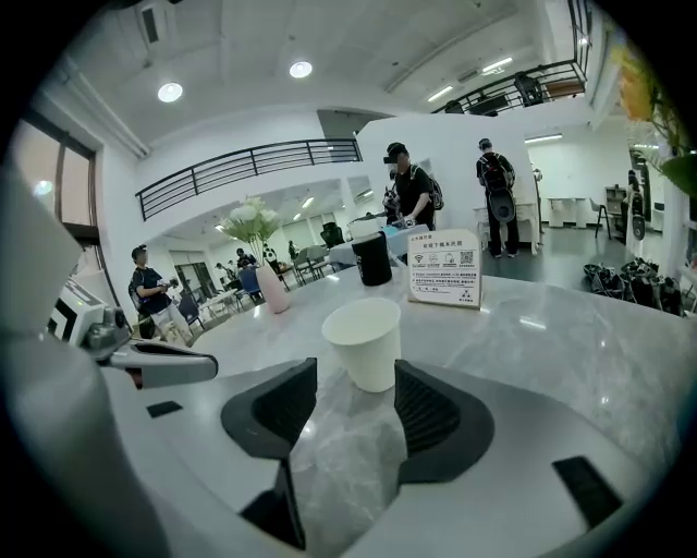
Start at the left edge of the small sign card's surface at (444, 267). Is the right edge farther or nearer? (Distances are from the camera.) nearer
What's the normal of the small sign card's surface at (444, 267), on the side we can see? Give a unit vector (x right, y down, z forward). x=-0.73, y=0.05, z=-0.68
